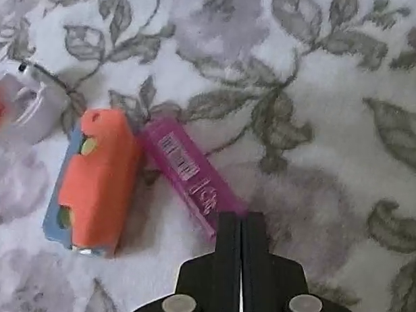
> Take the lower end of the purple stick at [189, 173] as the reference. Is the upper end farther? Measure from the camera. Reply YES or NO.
YES
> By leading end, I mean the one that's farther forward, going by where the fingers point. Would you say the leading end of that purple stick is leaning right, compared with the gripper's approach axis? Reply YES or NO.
NO
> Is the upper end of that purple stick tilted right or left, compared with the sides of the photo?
Left
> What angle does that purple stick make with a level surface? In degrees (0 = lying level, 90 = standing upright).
1°
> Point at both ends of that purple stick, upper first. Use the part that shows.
[148, 121] and [231, 224]
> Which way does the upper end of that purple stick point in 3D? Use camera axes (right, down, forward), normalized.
x=-0.56, y=-0.65, z=0.52
